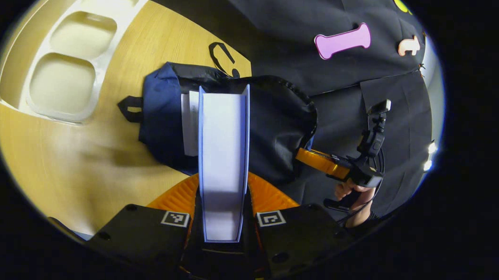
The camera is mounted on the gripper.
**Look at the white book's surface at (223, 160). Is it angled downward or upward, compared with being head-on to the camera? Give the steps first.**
Normal (right, down, forward): [0.20, 0.07, -0.98]
Result: Down.

